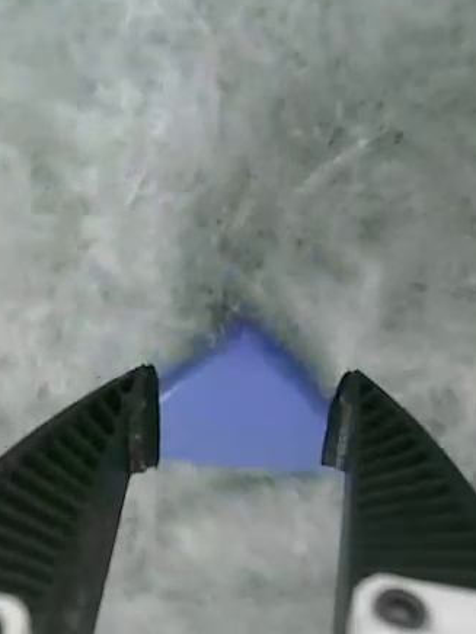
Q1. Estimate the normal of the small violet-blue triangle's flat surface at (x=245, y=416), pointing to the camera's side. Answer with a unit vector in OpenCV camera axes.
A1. [0.03, 0.40, -0.92]

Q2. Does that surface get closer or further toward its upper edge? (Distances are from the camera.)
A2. closer

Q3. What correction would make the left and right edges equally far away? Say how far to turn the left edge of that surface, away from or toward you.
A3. turn it away from me by 3°

